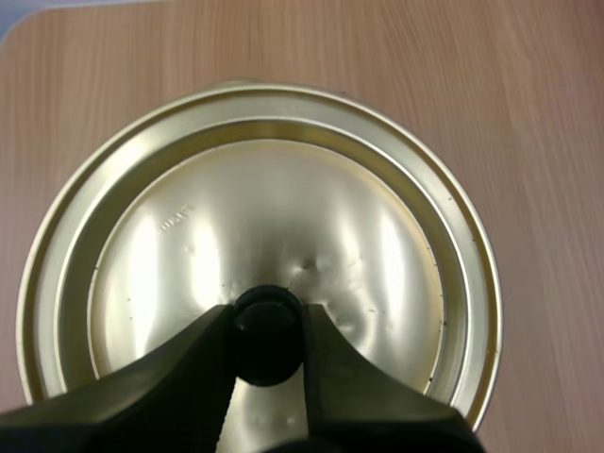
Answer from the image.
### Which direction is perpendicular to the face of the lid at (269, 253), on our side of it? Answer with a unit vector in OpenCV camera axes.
[0.01, -0.08, -1.00]

